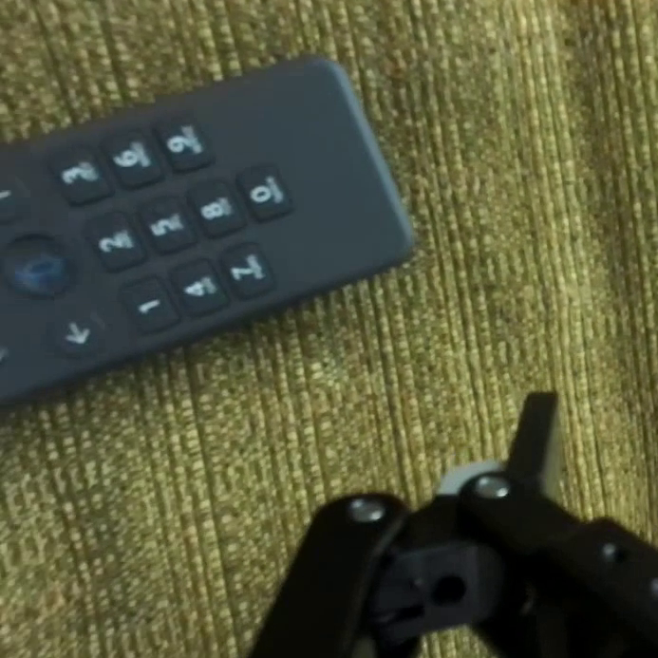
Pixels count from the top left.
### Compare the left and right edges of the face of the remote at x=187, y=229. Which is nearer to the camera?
right

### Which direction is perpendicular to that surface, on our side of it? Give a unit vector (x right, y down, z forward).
(-0.09, 0.14, -0.99)

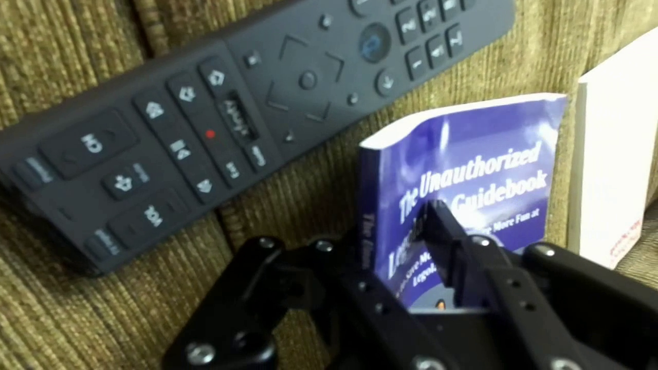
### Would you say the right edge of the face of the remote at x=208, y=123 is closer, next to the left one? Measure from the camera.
no

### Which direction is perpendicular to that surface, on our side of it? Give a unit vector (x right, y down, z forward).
(0.47, 0.31, -0.82)

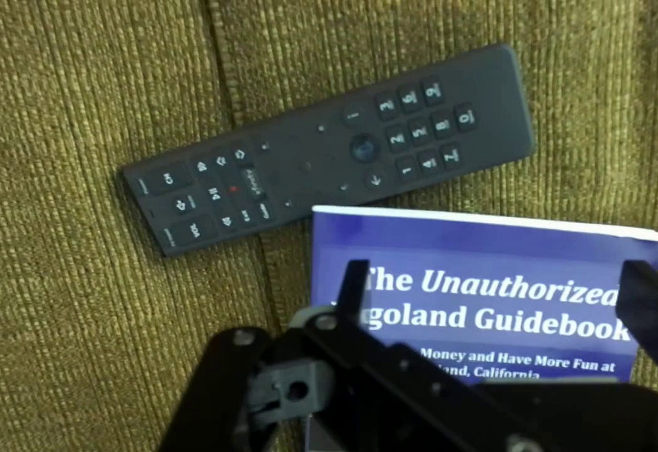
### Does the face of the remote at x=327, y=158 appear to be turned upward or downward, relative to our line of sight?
down

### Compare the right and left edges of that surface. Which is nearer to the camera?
right

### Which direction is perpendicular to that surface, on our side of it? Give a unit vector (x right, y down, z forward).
(-0.22, 0.33, -0.92)

